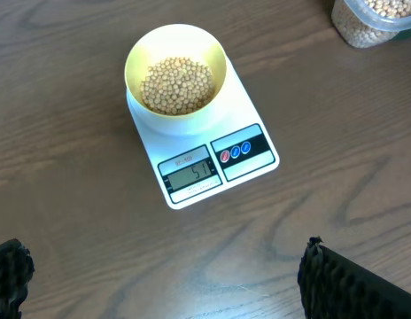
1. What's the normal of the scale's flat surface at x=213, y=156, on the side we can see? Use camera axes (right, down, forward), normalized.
(0.08, -0.17, -0.98)
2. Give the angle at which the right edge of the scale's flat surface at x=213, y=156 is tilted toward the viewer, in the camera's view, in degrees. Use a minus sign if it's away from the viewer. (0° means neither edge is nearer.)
-6
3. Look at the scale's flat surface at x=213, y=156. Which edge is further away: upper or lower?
The upper edge.
